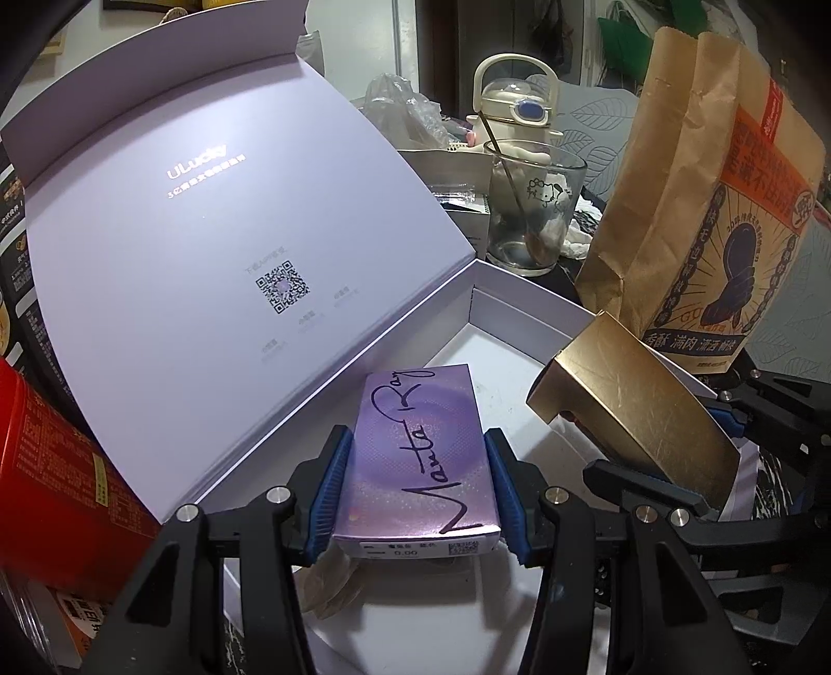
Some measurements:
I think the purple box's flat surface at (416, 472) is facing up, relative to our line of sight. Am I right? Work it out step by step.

Normal (right, down, forward): x=-0.07, y=-0.83, z=-0.55
Result: yes

